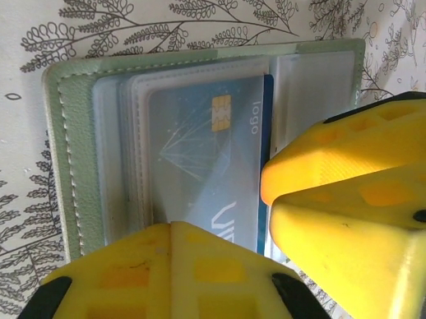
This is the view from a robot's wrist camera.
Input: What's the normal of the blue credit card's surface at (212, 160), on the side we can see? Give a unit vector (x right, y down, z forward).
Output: (0.68, 0.21, -0.70)
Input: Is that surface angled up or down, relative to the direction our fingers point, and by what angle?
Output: up by 17 deg
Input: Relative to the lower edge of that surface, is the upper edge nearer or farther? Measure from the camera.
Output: nearer
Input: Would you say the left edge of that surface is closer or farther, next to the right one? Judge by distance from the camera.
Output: closer
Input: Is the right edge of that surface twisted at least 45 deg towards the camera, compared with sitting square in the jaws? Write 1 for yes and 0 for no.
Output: 0
